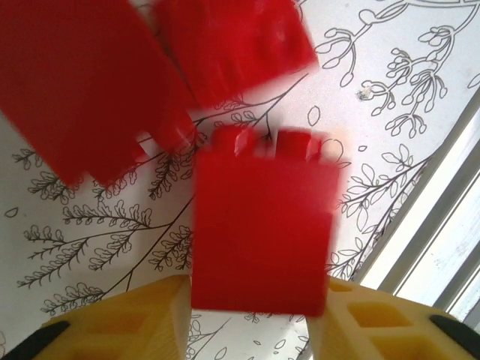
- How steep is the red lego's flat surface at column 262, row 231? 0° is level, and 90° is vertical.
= 12°
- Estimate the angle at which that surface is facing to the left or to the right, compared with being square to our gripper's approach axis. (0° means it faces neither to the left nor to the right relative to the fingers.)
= right by 1°
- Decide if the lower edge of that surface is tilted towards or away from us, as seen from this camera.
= away
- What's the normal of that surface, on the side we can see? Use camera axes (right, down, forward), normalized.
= (0.00, 0.12, -0.99)
